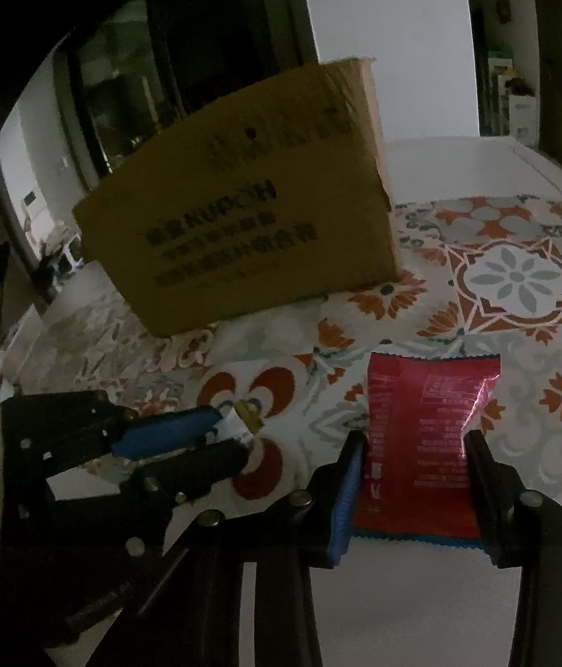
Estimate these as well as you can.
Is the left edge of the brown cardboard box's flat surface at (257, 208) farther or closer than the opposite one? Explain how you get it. Normal (right, down, forward): x=-0.14, y=0.74, z=-0.66
Result: farther
